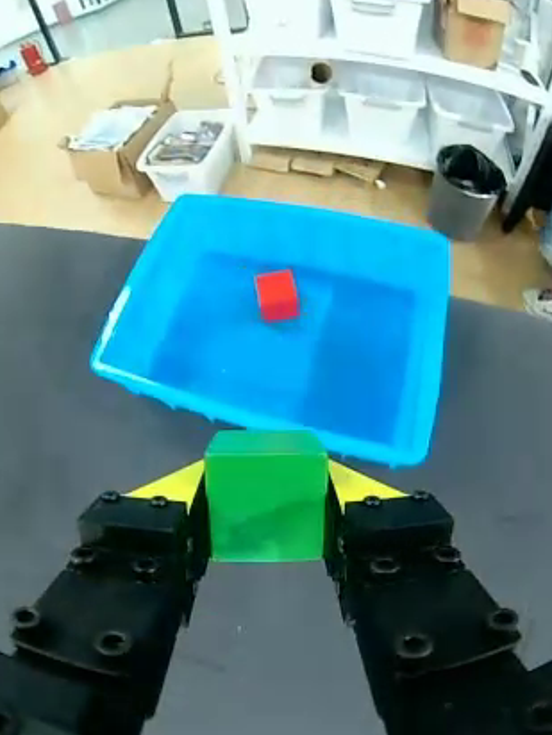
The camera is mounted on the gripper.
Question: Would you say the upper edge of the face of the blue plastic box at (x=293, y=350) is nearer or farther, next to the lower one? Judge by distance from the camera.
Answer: farther

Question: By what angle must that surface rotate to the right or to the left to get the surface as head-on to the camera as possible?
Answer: turn it 5° right

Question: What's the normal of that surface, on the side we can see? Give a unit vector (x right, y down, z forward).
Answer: [-0.12, -0.34, -0.93]

